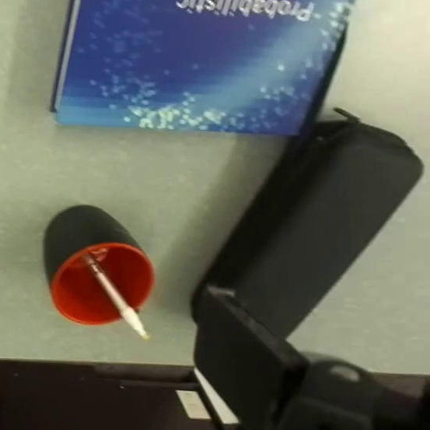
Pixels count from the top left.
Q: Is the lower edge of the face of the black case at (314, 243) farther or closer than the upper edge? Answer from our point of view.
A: farther
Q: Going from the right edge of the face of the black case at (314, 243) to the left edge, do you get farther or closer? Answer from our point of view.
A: closer
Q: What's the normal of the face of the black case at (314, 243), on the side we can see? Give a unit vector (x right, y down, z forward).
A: x=0.35, y=0.49, z=-0.79
